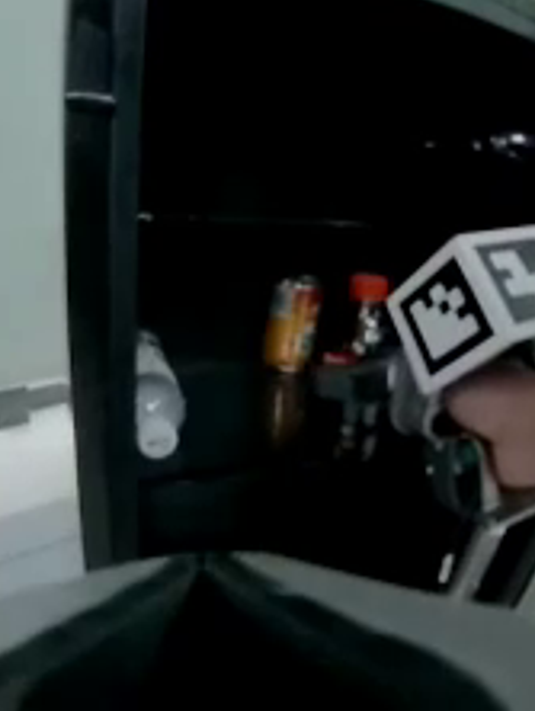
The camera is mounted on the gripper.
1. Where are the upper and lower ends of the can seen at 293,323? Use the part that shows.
302,275 and 283,372
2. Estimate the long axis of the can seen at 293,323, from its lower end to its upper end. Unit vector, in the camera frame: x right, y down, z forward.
(0.16, -0.90, -0.40)
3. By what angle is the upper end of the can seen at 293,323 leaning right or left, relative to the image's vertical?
11 degrees right
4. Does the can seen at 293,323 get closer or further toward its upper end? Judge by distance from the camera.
closer
